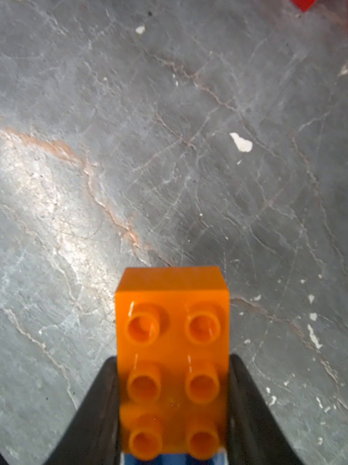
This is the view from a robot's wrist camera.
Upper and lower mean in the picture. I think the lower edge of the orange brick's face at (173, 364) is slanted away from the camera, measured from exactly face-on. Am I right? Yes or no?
Yes.
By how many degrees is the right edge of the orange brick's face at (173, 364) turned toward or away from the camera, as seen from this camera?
1° toward the camera.
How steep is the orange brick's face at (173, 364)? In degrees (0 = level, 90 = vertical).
5°.
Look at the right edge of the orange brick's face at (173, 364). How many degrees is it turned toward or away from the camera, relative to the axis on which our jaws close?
1° toward the camera.
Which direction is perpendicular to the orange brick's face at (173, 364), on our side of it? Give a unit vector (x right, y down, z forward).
(-0.01, 0.14, -0.99)
